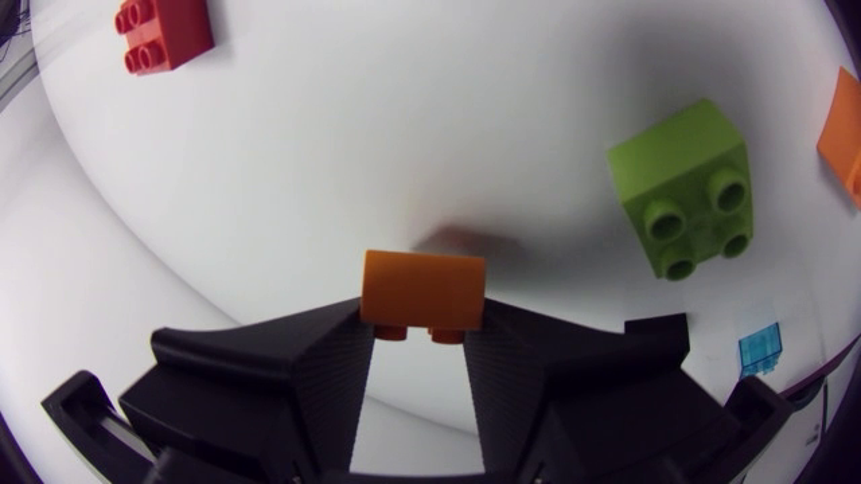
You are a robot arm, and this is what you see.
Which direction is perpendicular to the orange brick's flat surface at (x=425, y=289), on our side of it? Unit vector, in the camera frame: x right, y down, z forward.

[0.07, -0.09, -0.99]

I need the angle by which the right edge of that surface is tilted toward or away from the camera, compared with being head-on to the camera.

away by 3°

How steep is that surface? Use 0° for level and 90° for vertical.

59°

